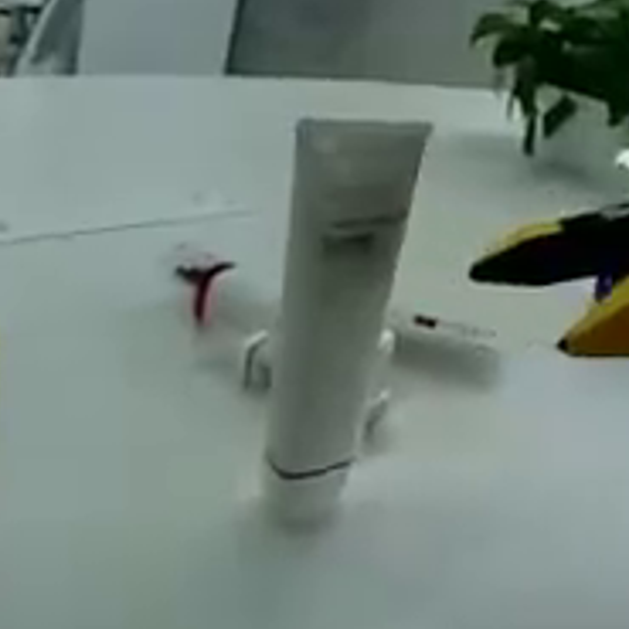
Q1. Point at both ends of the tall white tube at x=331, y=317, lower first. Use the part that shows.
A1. x=295, y=521 and x=370, y=113

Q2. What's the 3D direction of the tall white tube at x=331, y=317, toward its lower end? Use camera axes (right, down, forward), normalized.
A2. (-0.15, 0.88, 0.46)

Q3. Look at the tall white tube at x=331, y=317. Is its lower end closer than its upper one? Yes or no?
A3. no

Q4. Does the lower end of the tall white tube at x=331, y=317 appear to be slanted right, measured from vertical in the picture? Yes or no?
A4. no

